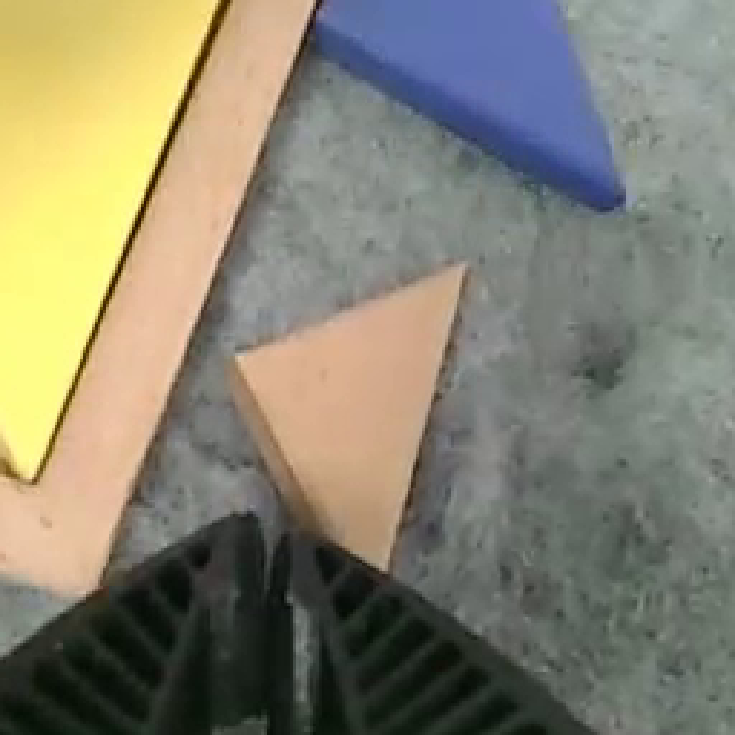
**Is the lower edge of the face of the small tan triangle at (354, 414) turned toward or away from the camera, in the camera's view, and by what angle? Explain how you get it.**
Normal (right, down, forward): [0.36, -0.17, -0.92]
Result: 8° toward

